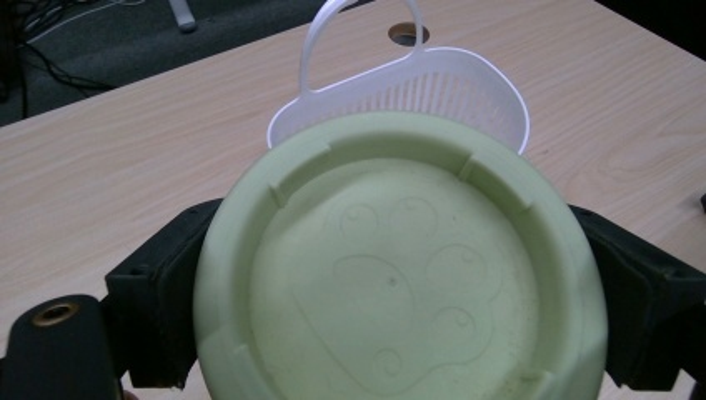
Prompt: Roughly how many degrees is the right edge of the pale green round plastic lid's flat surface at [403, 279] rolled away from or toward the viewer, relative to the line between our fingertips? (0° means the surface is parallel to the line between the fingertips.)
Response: 1° toward the viewer.

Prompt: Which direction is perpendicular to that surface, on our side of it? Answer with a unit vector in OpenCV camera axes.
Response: x=-0.01, y=-0.30, z=-0.95

